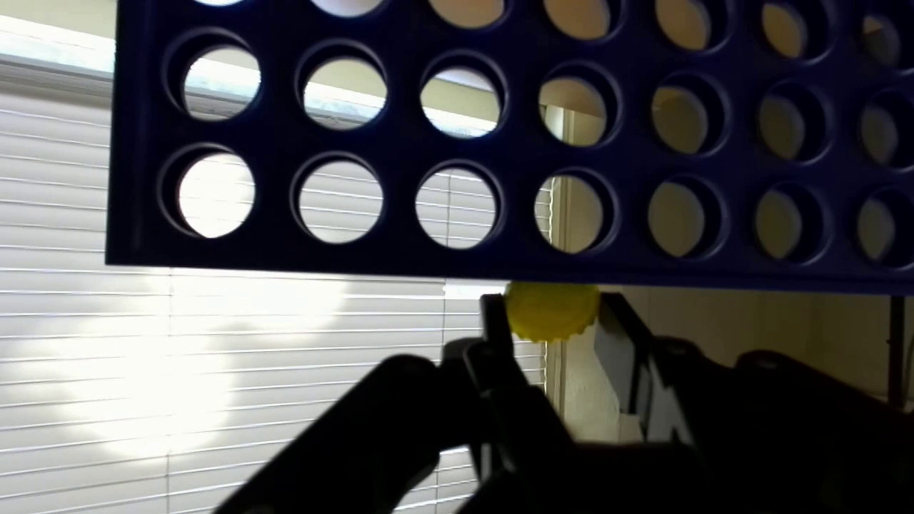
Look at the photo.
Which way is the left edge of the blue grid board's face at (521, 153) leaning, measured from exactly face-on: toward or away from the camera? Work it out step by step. Normal (right, down, forward): [0.12, -0.02, -0.99]
Result: toward
